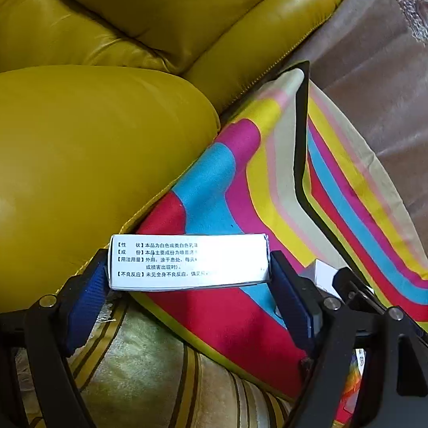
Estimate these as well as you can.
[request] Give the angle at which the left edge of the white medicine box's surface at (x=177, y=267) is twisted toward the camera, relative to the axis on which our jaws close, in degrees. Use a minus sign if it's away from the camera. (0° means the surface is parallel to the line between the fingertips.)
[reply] 5
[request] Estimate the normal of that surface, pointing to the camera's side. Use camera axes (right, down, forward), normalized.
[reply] [0.20, -0.31, -0.93]
